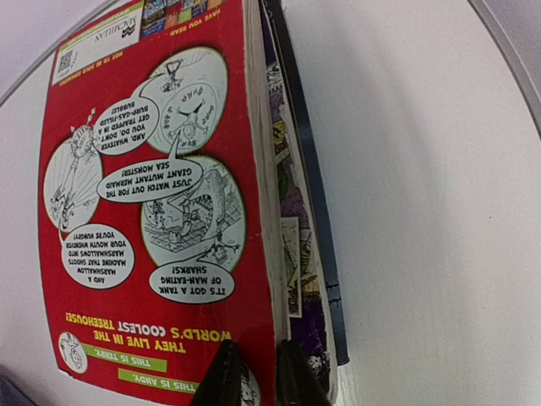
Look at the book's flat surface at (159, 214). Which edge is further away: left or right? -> The left edge.
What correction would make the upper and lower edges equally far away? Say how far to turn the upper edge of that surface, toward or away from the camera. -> Turn it toward the camera by 1°.
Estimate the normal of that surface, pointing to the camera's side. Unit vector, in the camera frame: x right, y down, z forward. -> x=-0.25, y=-0.05, z=-0.97
